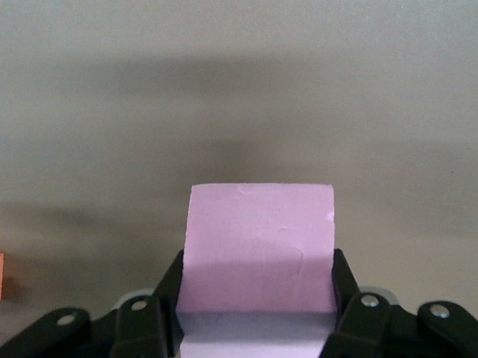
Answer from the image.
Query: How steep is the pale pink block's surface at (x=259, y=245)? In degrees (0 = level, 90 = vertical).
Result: 52 deg
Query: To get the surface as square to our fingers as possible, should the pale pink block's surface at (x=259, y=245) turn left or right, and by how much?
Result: 0 deg
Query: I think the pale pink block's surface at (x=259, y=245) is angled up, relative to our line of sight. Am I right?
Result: Yes
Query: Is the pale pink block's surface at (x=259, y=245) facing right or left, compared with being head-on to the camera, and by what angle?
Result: Left by 4 deg
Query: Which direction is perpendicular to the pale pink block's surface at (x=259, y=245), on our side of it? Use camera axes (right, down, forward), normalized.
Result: [-0.12, -0.44, -0.89]
